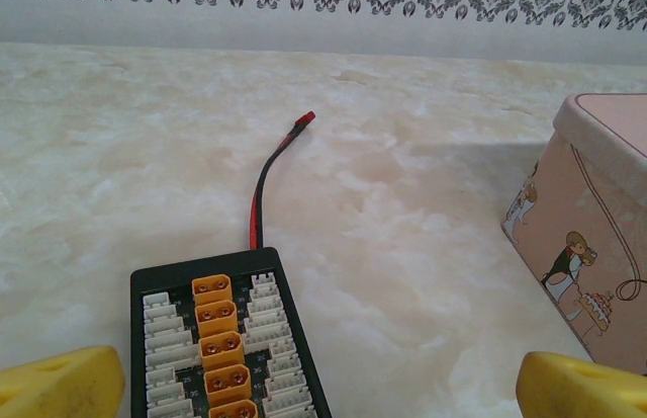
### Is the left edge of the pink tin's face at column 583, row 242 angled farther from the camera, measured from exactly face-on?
yes

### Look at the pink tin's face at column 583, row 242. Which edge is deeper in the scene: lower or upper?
the lower edge

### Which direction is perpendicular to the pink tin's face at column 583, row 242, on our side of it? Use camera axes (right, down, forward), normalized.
[-0.98, 0.08, -0.16]

